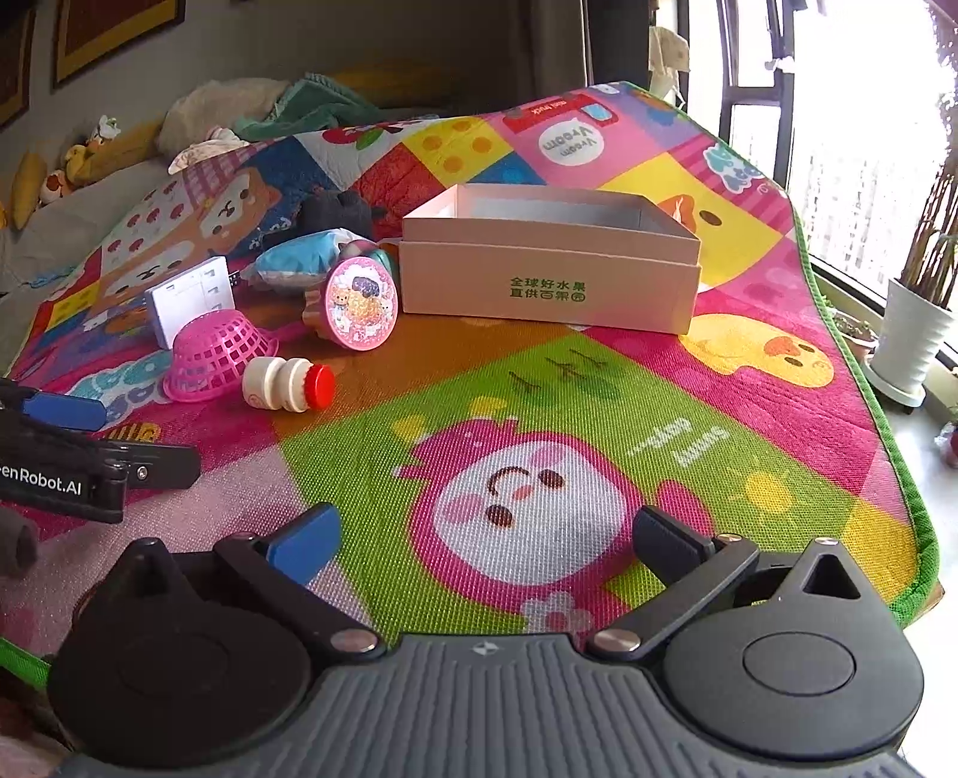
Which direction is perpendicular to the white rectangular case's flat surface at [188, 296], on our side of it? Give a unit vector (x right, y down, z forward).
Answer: x=0.94, y=0.17, z=-0.30
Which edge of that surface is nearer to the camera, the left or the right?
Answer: the left edge
